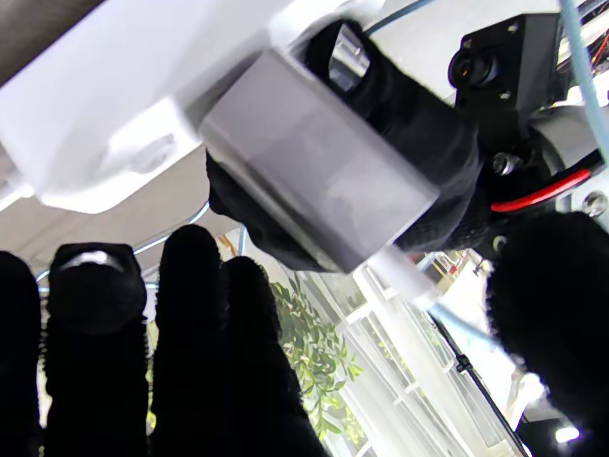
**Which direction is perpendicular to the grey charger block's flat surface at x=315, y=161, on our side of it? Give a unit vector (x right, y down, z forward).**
(0.15, 0.02, -0.99)

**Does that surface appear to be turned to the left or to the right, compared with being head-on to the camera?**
To the right

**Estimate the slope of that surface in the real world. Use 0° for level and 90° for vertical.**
84°

